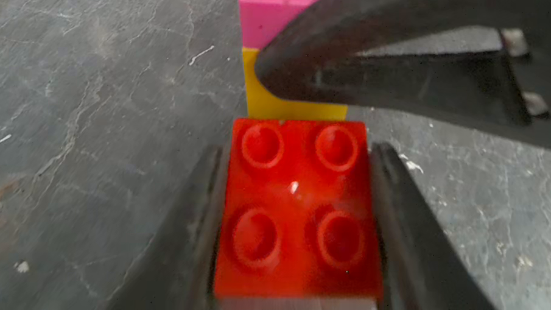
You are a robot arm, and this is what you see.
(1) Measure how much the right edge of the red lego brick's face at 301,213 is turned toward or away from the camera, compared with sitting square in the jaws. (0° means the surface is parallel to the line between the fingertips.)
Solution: 2 degrees away
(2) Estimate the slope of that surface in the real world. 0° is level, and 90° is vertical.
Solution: 7 degrees
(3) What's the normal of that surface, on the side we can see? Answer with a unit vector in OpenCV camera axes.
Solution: (-0.02, -0.24, -0.97)
